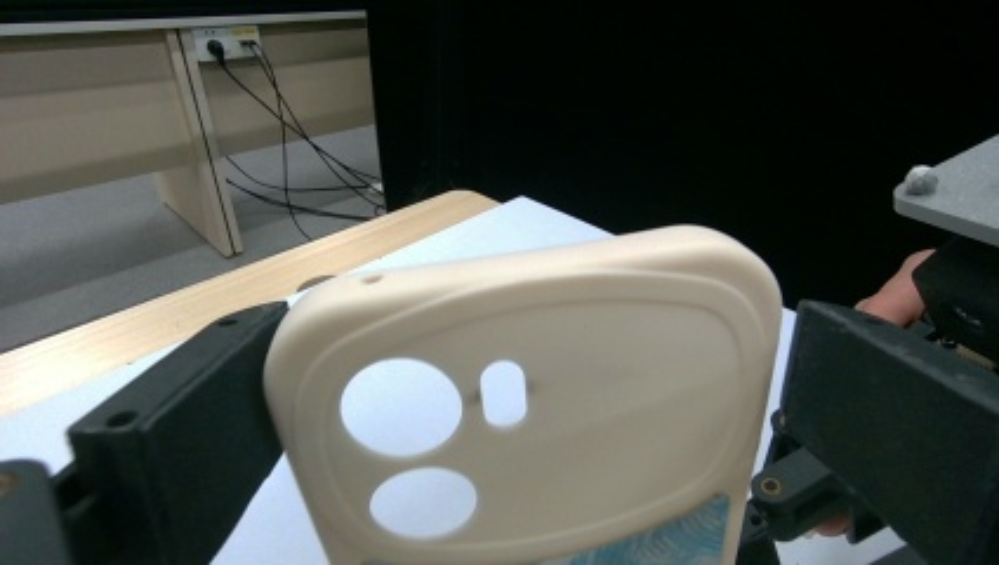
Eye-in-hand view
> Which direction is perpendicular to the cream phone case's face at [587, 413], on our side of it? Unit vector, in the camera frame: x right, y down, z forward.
x=0.11, y=0.39, z=-0.91
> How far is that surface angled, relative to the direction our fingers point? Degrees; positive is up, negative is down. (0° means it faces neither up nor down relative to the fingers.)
-6
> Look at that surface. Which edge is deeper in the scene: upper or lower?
The lower edge
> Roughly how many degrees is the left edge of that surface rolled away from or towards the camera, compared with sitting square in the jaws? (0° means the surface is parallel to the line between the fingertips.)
6° towards the camera
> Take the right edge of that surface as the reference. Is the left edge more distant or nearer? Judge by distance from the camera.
Nearer
